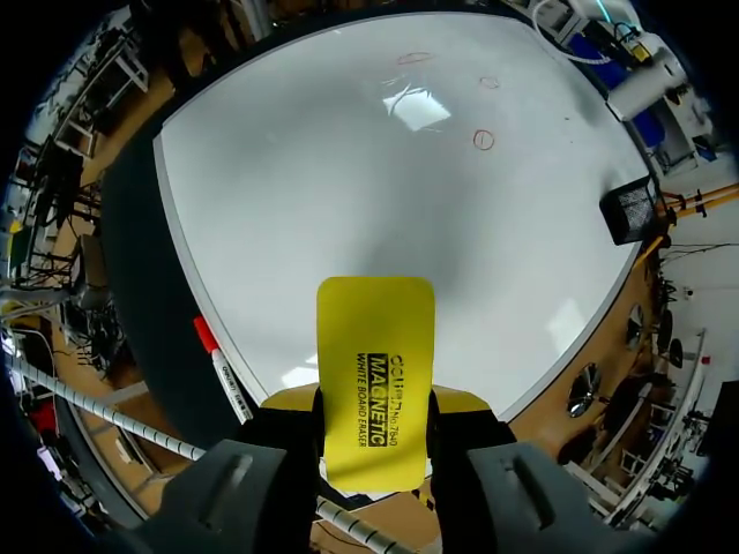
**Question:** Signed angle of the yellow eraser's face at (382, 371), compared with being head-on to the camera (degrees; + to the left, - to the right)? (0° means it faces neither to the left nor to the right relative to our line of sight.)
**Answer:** -5

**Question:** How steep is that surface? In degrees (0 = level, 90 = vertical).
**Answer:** 9°.

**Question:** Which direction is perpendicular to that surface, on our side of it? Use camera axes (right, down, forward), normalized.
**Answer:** x=0.03, y=-0.22, z=-0.98

